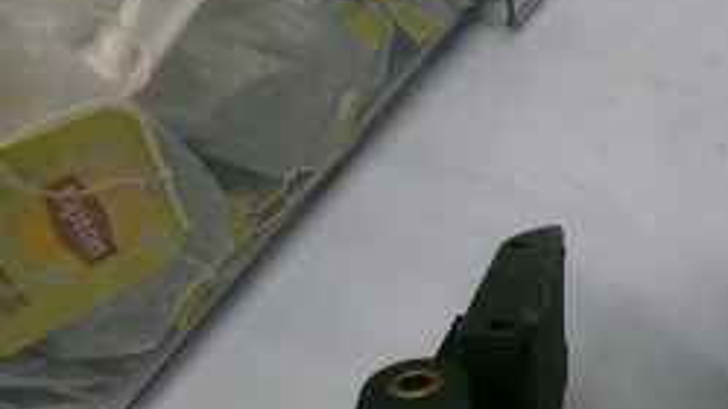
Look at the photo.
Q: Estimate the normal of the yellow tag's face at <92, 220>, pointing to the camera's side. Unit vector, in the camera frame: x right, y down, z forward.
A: [0.74, 0.33, -0.58]
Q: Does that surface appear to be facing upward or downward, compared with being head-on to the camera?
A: down
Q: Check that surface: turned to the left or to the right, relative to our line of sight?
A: right
